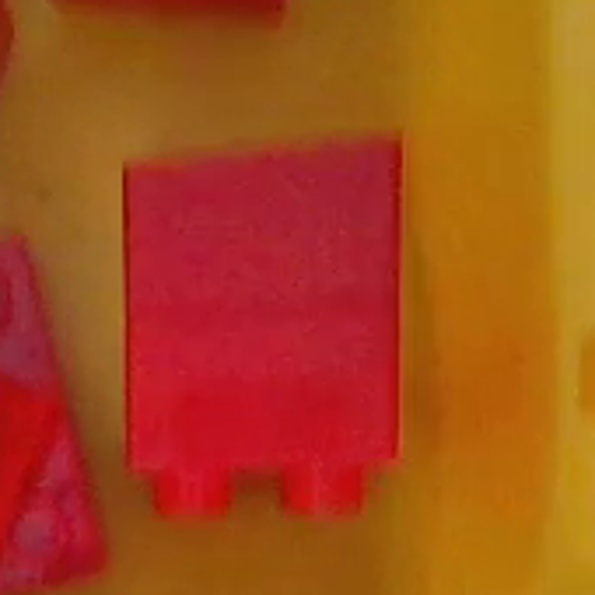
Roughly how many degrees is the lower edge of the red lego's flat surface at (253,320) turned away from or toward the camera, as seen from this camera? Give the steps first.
Normal (right, down, forward): [0.05, -0.14, -0.99]
Result: 7° toward
